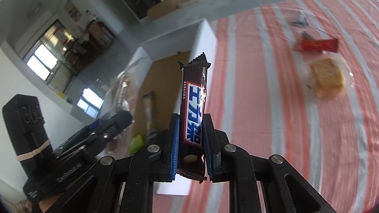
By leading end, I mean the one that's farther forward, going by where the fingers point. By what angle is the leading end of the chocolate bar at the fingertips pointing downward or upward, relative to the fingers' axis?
50° up
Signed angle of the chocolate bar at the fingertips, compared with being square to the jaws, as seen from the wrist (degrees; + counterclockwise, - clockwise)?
-3
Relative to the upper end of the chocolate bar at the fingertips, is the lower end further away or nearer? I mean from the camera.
Nearer
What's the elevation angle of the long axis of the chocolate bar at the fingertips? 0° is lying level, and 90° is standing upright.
15°
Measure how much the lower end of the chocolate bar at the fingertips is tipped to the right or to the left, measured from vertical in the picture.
2° left
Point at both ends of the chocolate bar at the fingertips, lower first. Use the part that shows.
(189, 180) and (194, 52)
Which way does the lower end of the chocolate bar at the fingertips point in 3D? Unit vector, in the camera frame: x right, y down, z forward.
[-0.04, 0.96, -0.26]
